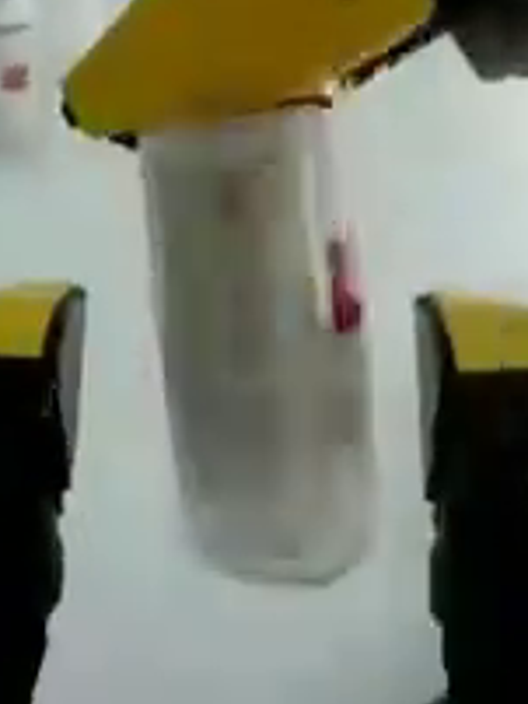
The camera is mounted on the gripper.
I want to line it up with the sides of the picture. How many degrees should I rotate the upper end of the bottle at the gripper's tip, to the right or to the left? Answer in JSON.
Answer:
{"turn": "right", "degrees": 7}
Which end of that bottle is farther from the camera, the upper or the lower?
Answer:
lower
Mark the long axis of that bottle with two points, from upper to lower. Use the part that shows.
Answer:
(238, 116) and (296, 583)
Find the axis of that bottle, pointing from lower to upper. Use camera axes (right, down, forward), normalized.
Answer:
[-0.11, -0.91, -0.39]
